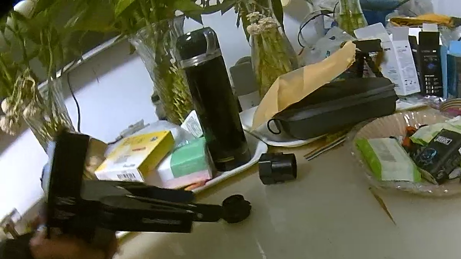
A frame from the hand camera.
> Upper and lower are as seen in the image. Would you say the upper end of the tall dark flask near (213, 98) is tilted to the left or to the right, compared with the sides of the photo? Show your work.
Ends: upper (191, 31); lower (238, 167)
Result: Left.
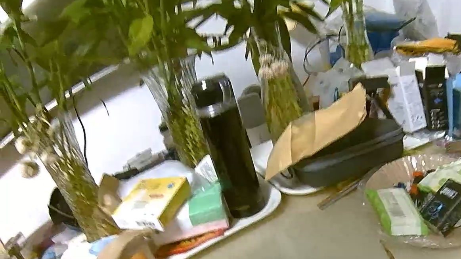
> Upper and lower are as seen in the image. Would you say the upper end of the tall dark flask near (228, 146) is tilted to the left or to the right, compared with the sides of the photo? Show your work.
Ends: upper (211, 76); lower (248, 216)
Result: Left.
